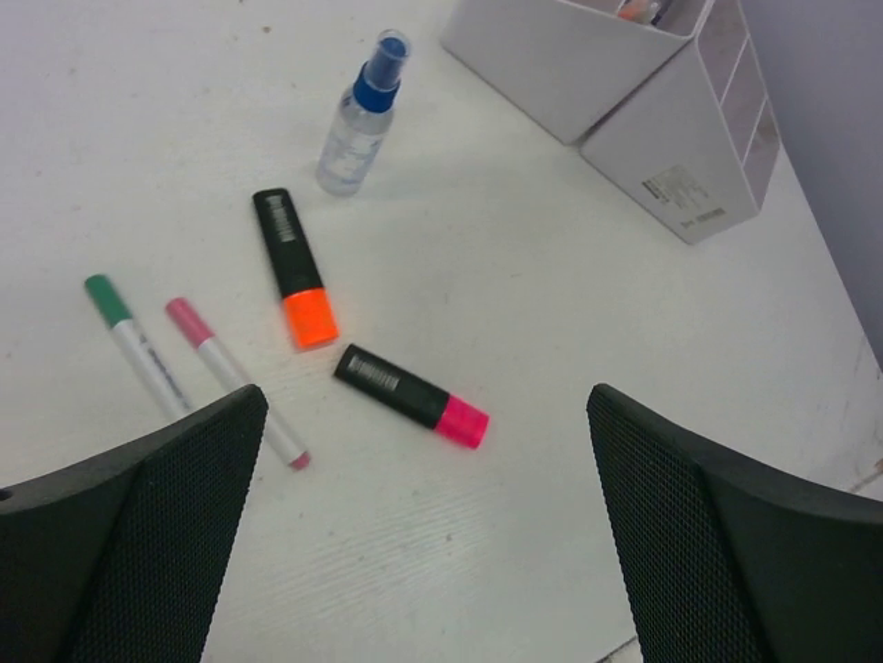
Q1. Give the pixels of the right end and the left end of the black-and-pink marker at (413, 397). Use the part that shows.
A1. (484, 436) and (341, 357)

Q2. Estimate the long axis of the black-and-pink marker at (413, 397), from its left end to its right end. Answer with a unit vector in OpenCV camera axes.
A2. (0.85, 0.50, 0.16)

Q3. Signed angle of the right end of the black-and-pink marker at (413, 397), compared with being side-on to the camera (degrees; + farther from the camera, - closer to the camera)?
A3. 10

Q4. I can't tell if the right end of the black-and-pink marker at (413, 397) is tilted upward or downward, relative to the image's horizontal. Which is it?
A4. Down.

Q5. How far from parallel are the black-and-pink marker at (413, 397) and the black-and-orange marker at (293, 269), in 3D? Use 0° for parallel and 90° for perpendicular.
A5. 43 degrees.

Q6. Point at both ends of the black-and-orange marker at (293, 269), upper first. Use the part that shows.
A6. (267, 189) and (319, 345)

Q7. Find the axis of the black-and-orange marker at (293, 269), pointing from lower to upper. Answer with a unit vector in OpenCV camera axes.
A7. (-0.34, -0.93, 0.14)

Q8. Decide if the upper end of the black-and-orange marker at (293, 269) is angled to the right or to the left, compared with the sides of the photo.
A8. Left.

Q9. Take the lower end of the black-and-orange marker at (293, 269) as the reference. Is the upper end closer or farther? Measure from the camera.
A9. Farther.

